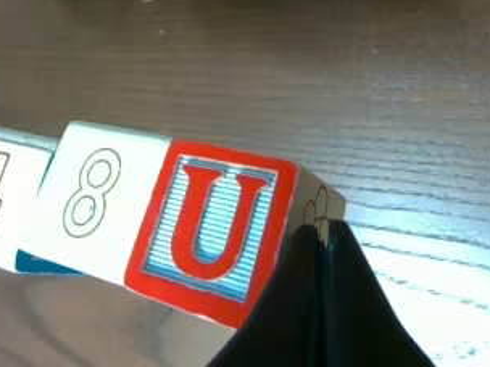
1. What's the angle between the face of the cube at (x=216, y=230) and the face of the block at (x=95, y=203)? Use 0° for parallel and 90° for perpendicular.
4 degrees.
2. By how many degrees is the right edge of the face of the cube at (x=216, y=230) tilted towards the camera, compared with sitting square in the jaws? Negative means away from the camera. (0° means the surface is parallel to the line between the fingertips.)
19
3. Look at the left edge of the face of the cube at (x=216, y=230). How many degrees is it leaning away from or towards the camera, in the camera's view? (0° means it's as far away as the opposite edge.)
29 degrees away.
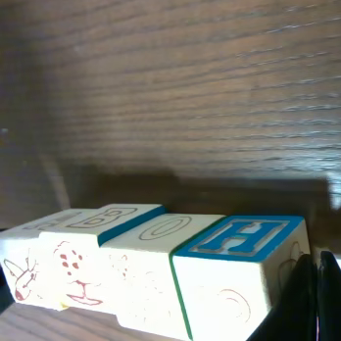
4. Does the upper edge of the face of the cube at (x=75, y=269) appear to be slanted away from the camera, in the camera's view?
No.
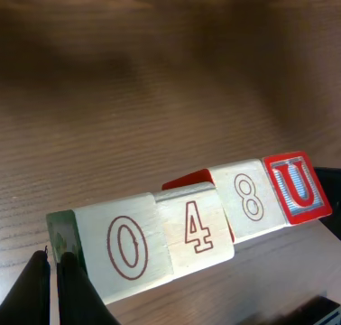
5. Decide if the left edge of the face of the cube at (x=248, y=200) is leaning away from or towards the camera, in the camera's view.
Towards.
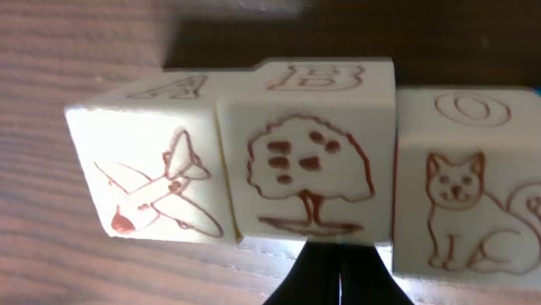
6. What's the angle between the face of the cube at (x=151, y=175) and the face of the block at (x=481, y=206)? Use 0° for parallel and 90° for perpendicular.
1 degree.
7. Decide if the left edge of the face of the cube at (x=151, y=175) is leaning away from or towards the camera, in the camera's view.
Away.
